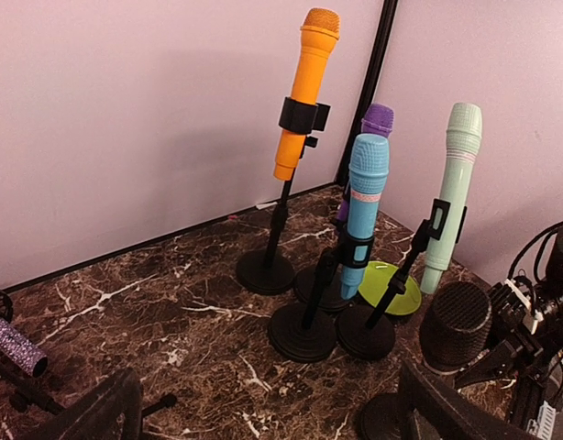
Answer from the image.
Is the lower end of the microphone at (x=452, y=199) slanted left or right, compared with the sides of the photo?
left
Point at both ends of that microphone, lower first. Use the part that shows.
(x=427, y=293) and (x=466, y=103)
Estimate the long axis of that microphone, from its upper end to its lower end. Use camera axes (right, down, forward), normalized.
(-0.16, 0.97, 0.19)
